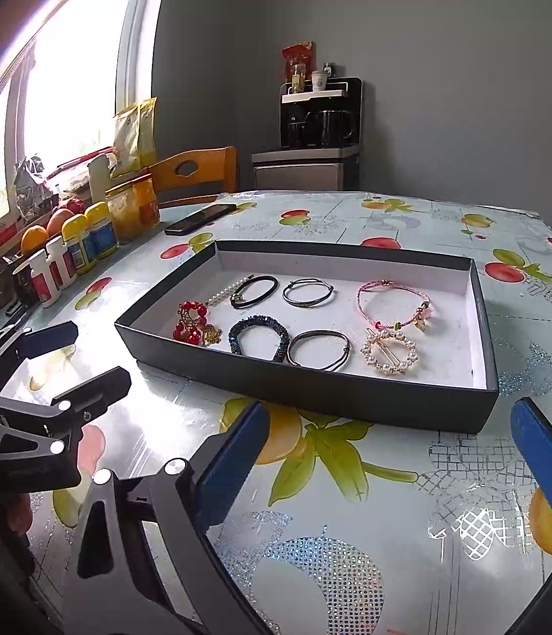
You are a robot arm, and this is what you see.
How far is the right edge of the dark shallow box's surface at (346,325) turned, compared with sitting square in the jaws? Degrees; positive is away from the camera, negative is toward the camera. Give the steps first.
Normal (right, down, forward): x=-0.17, y=-0.81, z=-0.57
Line between the fingertips: x=0.93, y=0.00, z=-0.36
Result: 3

